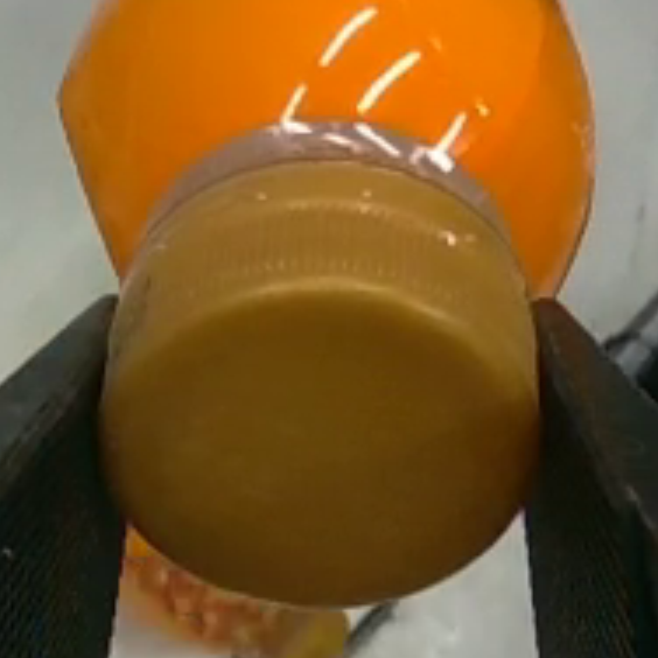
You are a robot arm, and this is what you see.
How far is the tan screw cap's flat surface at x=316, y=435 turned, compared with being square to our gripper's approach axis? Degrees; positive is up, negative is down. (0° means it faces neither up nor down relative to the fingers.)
22

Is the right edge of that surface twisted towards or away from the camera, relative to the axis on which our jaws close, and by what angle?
towards by 1 degree

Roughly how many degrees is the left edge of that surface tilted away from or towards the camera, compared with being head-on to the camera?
away by 4 degrees

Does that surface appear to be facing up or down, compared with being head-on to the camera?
down

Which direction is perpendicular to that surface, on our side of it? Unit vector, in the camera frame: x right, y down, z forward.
x=-0.05, y=0.54, z=-0.84

